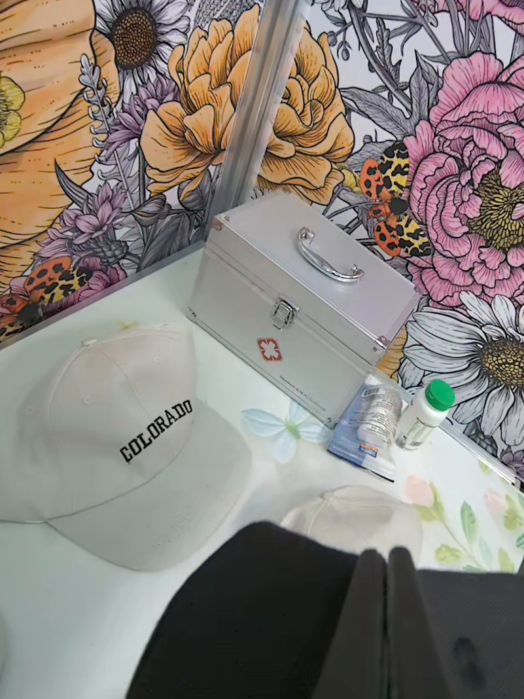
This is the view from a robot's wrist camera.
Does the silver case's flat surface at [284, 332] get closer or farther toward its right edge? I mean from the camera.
Closer.
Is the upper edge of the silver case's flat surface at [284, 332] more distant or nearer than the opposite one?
Nearer.
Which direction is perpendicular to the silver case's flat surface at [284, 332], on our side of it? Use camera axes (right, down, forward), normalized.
(-0.55, 0.49, -0.67)
